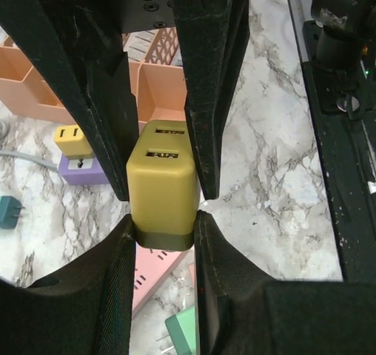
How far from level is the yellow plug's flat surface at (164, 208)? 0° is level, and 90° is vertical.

62 deg.

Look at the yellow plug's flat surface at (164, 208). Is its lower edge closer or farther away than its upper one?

Farther away.

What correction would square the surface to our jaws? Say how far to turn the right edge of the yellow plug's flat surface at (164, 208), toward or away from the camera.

Turn it away from the camera by 7 deg.

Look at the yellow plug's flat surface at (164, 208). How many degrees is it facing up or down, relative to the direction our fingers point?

Up by 16 deg.

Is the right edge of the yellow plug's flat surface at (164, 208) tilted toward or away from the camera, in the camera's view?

Toward.

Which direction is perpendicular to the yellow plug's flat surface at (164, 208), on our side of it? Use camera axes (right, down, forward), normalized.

(-0.10, 0.55, -0.83)

